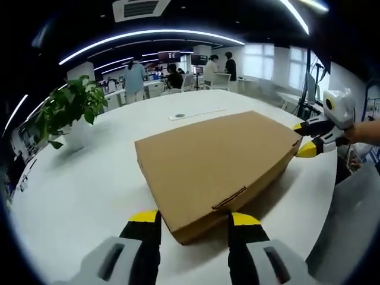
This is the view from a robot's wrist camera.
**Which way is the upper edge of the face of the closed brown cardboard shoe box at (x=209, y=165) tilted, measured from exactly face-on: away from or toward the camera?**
Away from the camera.

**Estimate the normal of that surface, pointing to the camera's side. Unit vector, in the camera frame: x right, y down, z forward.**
x=-0.05, y=-0.83, z=-0.55

